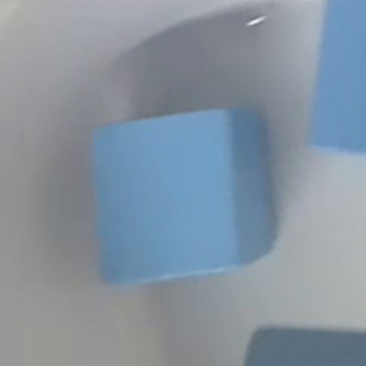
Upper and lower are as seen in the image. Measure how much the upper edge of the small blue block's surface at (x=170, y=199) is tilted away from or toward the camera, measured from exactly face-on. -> toward the camera by 6°
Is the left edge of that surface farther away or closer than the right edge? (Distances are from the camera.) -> farther away
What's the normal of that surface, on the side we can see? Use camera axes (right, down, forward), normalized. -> (-0.28, 0.09, -0.96)
